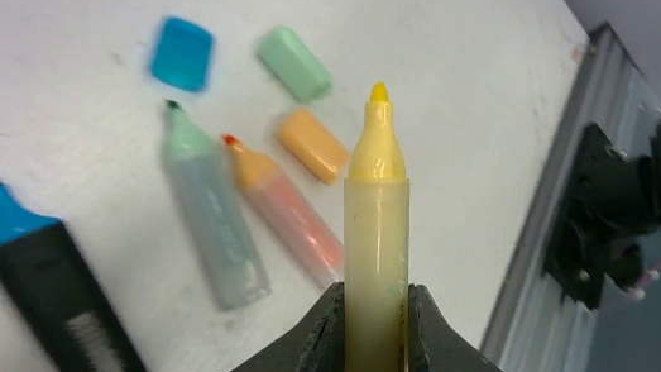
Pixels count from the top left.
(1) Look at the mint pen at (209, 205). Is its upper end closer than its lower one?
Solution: Nope.
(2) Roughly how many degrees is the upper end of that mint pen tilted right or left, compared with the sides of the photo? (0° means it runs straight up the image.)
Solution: 21 deg left.
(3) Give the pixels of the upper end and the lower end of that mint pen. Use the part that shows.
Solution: (170, 101) and (247, 304)
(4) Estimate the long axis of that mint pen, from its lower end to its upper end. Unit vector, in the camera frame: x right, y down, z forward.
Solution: [-0.35, -0.93, 0.12]
